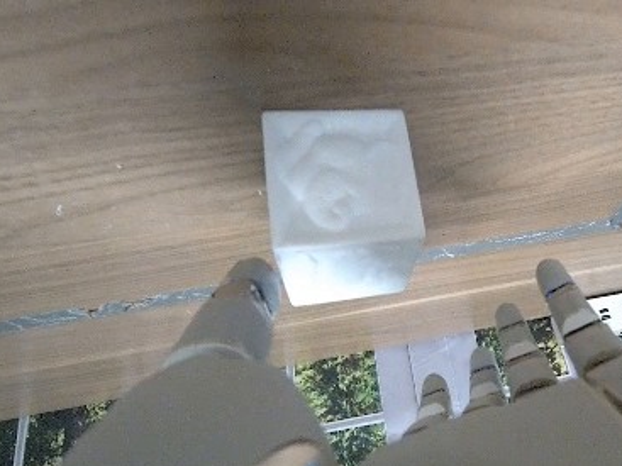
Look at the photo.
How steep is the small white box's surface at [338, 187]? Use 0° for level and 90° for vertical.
88°

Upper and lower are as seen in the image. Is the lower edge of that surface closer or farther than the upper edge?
closer

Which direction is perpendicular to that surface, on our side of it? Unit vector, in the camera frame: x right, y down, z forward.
x=-0.14, y=-0.43, z=-0.89

